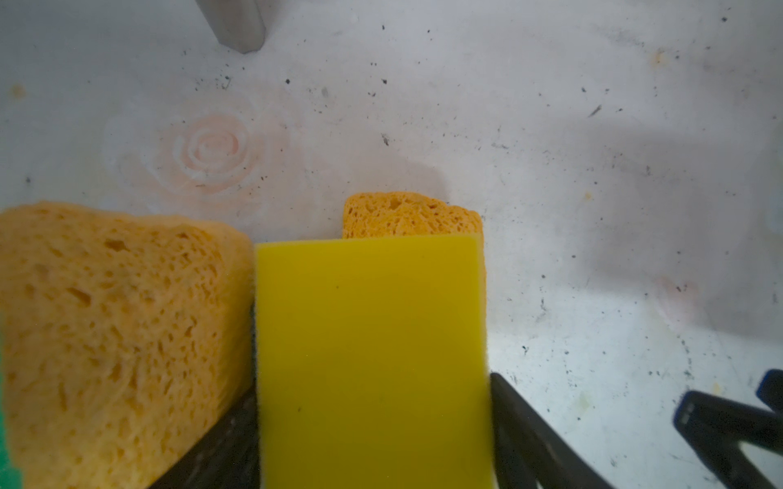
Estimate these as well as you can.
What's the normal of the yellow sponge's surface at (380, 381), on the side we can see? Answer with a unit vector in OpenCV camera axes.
(0.12, -0.02, -0.99)
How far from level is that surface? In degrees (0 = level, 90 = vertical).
3°
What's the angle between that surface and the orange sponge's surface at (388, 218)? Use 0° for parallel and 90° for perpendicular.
5°
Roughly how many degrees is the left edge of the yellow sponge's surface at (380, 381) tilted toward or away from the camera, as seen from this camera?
toward by 5°
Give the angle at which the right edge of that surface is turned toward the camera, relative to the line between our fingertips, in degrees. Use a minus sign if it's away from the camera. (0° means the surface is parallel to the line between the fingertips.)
-4
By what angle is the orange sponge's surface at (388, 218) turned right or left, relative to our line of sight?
right by 6°
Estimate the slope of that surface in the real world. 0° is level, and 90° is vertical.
7°
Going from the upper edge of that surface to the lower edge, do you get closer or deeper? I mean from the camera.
closer
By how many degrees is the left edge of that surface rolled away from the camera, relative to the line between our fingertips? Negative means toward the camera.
-3
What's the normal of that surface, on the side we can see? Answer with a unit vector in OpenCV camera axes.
(0.11, -0.11, -0.99)
